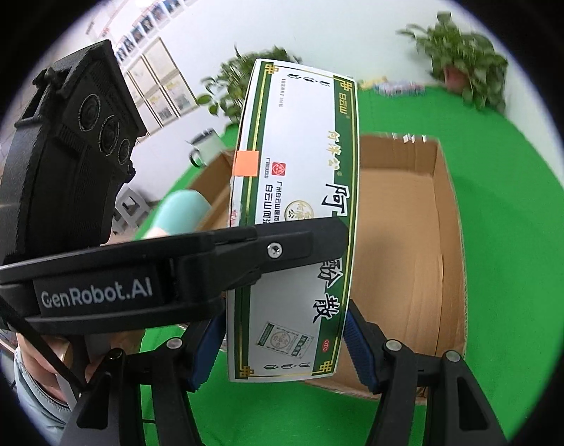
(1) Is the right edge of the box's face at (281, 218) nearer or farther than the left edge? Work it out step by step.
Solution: Normal (right, down, forward): (0.17, -0.02, -0.98)
Result: Farther.
